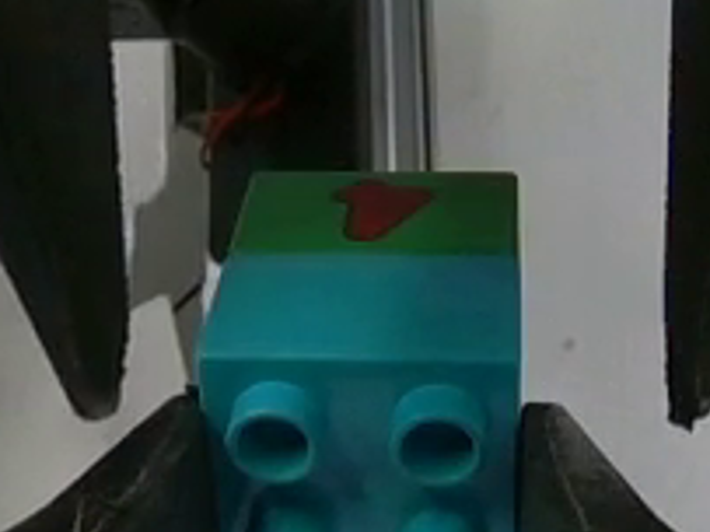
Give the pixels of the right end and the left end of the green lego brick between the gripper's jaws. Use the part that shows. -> (516, 216) and (236, 211)
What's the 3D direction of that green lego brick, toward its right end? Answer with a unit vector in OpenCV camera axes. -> [0.99, 0.02, -0.13]
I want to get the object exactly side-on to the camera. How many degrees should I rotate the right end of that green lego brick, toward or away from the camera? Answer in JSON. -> {"turn": "away", "degrees": 7}
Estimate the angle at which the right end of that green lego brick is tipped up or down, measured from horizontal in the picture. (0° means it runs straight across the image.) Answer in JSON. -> {"direction": "down", "degrees": 1}
